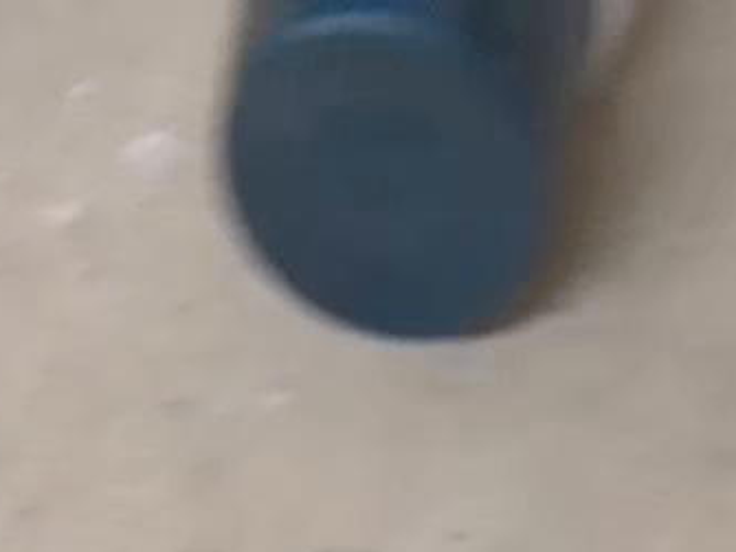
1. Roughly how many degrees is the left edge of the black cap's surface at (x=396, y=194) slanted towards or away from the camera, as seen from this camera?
away by 12 degrees
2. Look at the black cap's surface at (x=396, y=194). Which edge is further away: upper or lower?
lower
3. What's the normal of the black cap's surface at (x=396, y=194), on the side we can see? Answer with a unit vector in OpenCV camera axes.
x=-0.16, y=0.67, z=-0.72
